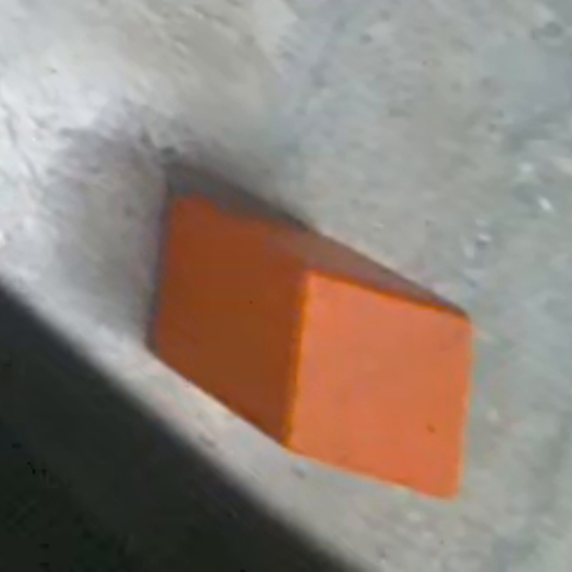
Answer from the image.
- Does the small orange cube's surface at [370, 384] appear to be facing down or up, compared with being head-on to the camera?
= down
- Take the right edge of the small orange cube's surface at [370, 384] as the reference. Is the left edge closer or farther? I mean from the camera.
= closer
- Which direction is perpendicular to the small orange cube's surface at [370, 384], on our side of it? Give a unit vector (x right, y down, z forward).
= x=0.58, y=0.30, z=-0.75
